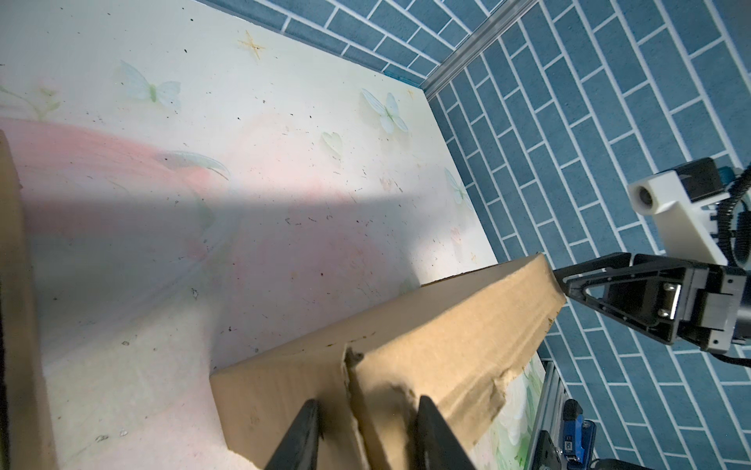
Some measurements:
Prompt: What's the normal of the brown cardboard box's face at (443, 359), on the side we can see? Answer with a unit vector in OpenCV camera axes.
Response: x=0.69, y=-0.33, z=-0.65

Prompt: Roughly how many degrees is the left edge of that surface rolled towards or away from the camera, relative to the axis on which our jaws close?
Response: Towards the camera by 41 deg.

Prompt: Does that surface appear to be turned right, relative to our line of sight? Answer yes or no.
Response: Yes.

